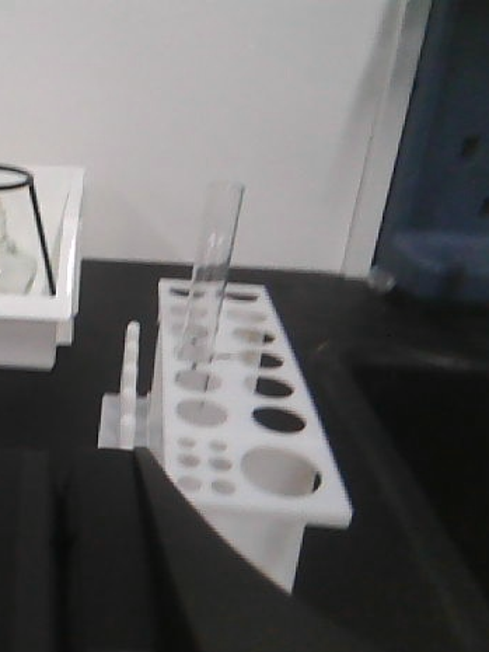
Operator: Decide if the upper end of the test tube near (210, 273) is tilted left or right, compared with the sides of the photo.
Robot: right
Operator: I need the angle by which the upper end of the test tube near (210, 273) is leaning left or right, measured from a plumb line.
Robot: 4 degrees right
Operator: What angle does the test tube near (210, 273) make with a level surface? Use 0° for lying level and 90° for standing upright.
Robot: 85 degrees
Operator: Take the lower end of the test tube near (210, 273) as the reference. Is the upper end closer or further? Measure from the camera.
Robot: closer
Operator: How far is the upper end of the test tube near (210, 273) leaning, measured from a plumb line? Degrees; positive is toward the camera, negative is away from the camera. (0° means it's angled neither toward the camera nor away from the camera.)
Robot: 4
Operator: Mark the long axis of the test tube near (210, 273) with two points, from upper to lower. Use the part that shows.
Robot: (229, 181) and (192, 363)
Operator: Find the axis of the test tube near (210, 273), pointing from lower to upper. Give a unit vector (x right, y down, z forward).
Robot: x=0.20, y=-0.87, z=-0.46
